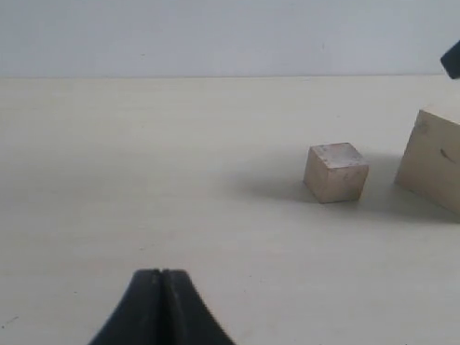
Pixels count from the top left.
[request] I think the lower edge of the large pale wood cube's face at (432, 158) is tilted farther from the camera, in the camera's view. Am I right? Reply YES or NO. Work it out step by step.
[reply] Normal (right, down, forward): (-0.82, 0.36, -0.46)
Result: YES
